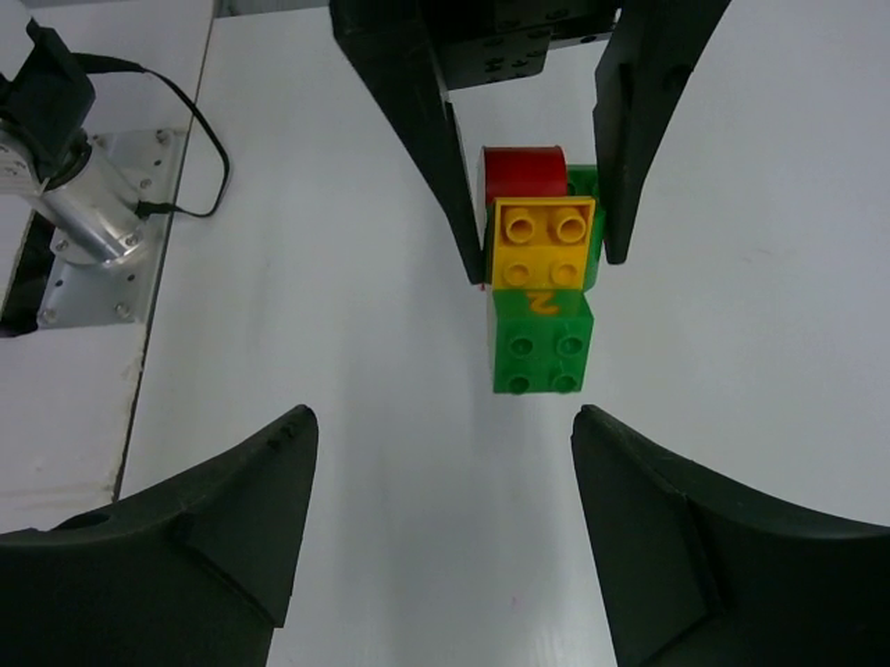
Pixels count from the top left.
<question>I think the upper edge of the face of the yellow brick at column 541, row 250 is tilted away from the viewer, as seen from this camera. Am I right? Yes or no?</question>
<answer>No.</answer>
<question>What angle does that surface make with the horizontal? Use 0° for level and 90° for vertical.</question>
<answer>51 deg.</answer>
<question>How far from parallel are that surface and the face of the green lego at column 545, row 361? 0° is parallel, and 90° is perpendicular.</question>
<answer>5 deg.</answer>
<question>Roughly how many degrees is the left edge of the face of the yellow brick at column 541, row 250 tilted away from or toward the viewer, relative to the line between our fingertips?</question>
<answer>4 deg away.</answer>
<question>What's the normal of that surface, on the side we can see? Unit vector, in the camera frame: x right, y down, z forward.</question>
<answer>x=-0.07, y=0.43, z=-0.90</answer>
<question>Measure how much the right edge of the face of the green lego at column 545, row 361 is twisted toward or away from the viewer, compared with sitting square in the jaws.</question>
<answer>0 deg.</answer>
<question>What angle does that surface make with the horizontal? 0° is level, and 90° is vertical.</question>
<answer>53 deg.</answer>
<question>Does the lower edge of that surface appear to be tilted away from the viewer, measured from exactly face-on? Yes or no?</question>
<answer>Yes.</answer>
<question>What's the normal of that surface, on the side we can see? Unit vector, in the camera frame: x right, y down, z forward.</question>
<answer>x=0.00, y=0.47, z=-0.88</answer>
